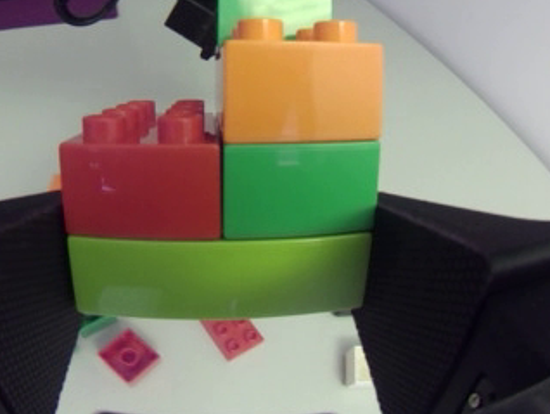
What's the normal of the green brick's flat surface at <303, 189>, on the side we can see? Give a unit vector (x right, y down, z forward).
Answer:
x=0.19, y=0.32, z=-0.93
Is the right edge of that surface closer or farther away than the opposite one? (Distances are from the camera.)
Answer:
Farther away.
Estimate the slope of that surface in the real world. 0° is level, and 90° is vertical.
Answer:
55°.
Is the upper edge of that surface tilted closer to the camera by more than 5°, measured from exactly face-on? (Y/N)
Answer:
Y
